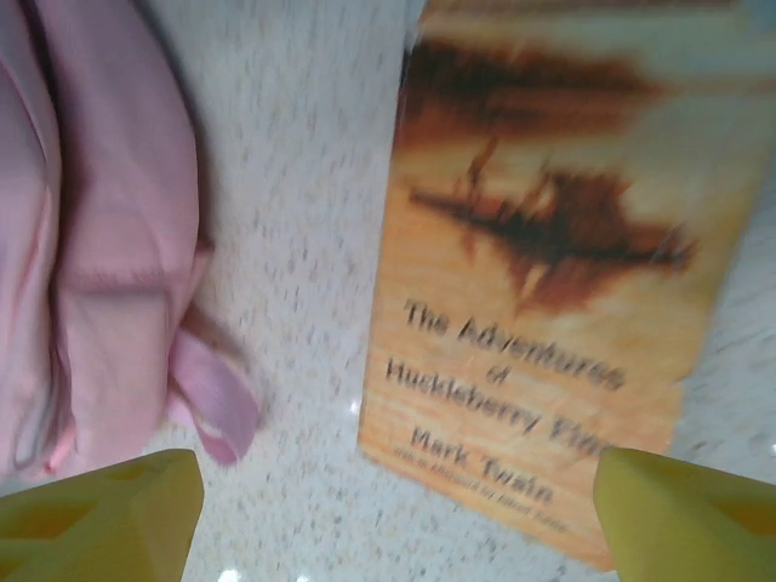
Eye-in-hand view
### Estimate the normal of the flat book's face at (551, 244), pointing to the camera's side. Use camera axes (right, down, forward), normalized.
[-0.54, 0.20, -0.82]

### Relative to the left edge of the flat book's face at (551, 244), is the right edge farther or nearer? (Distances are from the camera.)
nearer

